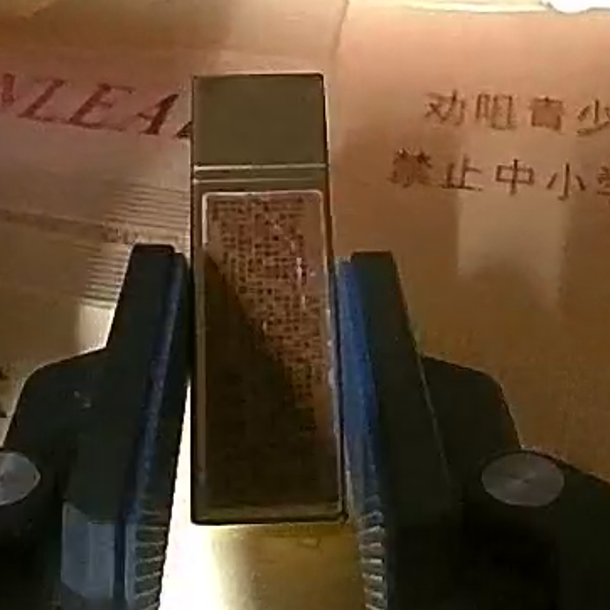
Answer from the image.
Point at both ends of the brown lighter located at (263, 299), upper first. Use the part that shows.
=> (256, 74) and (270, 523)
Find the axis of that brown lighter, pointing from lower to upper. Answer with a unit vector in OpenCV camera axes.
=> [-0.05, -0.92, 0.40]
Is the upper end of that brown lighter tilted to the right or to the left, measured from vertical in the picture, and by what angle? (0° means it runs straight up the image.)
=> To the left by 2 degrees.
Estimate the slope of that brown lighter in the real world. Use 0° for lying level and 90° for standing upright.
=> 0 degrees.
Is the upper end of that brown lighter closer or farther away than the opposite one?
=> Farther away.
